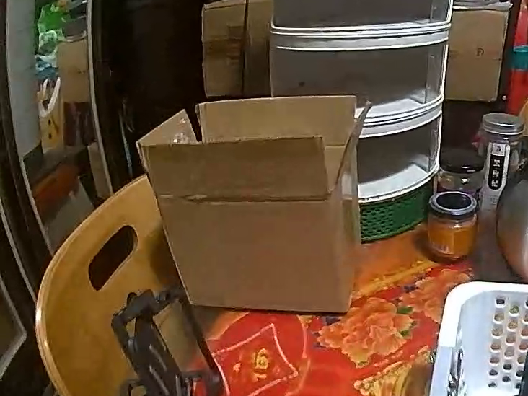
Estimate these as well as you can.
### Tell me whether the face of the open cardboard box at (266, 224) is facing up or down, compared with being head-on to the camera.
down

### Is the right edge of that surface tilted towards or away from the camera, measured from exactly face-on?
towards

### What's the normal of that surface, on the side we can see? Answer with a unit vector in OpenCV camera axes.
[-0.33, 0.50, -0.80]

